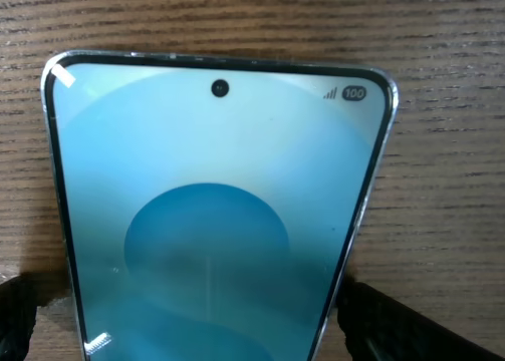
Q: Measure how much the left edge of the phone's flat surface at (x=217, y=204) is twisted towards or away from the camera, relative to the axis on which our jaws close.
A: towards the camera by 1 degree
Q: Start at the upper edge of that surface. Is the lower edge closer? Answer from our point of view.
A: no
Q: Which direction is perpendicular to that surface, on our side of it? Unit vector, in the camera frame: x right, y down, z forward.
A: x=0.17, y=0.40, z=-0.90
